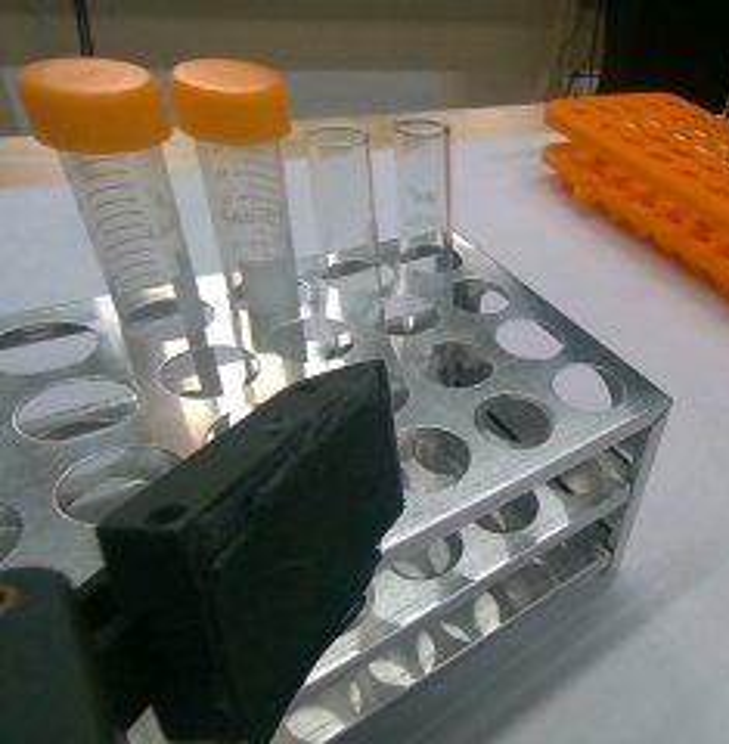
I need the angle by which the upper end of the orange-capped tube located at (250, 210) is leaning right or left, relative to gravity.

Left by 3 degrees.

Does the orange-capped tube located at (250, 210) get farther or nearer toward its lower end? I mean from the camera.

Farther.

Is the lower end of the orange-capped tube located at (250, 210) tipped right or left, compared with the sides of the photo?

Right.

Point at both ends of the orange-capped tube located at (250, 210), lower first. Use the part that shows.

(277, 346) and (220, 59)

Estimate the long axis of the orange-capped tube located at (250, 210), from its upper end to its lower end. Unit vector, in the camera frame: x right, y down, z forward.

[0.06, 0.74, 0.67]

